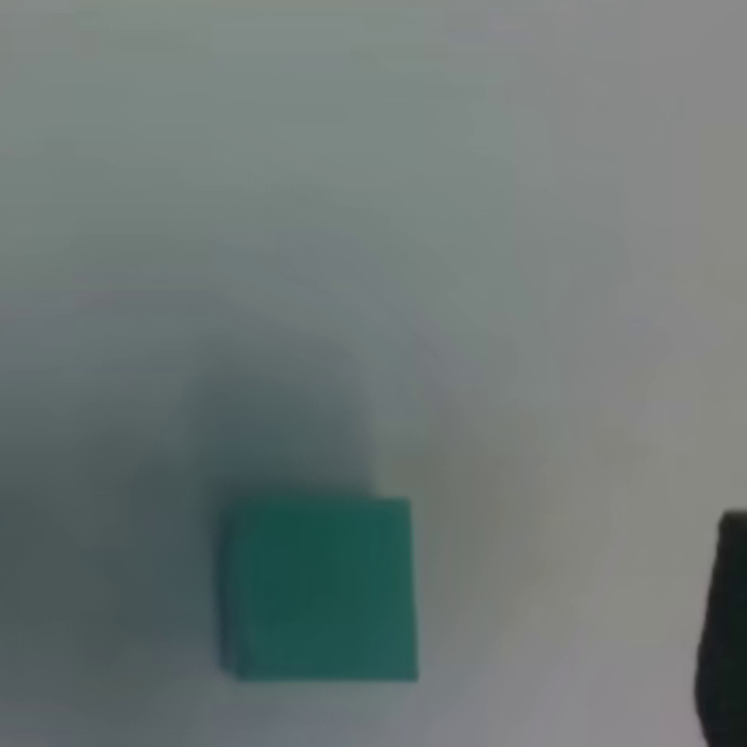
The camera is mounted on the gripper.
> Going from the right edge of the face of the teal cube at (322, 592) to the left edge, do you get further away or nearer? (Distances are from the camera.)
nearer
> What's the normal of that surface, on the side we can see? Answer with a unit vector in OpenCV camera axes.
x=0.19, y=-0.18, z=-0.97
